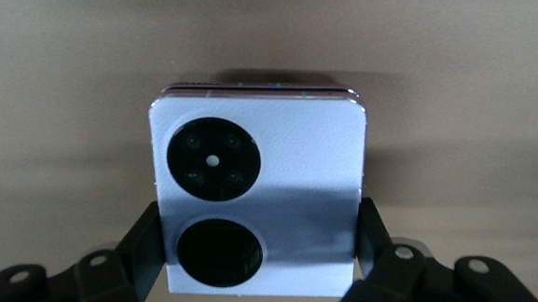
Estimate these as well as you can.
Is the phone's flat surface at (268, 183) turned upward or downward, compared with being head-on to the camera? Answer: downward
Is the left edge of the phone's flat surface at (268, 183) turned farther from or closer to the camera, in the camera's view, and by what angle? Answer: 2 degrees farther from the camera
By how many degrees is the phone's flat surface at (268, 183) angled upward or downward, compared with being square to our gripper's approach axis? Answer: 8 degrees downward
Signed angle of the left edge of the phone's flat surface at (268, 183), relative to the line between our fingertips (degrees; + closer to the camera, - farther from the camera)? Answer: 0
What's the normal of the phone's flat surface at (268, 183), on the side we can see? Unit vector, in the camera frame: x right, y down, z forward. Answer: [-0.02, 0.44, -0.90]
